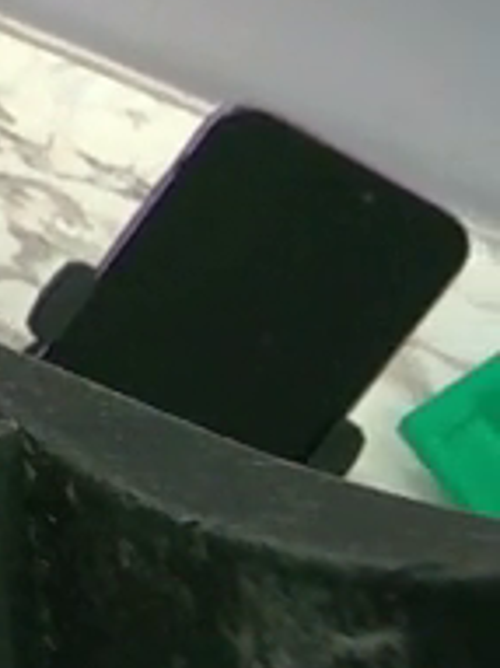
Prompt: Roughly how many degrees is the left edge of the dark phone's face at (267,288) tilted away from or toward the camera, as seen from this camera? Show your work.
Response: Normal (right, down, forward): x=0.24, y=0.10, z=-0.96
Result: 15° toward

